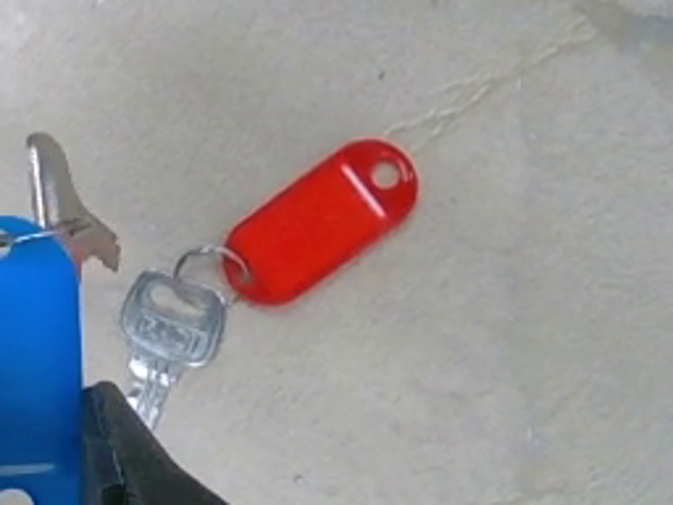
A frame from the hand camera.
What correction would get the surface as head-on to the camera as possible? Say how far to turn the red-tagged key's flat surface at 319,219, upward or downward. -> Turn it downward by 3°
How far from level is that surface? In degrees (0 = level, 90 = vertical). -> 5°
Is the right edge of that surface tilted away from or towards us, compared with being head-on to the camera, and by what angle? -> Away from us by 1°
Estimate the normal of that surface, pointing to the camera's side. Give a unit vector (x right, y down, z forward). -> [0.03, -0.02, -1.00]
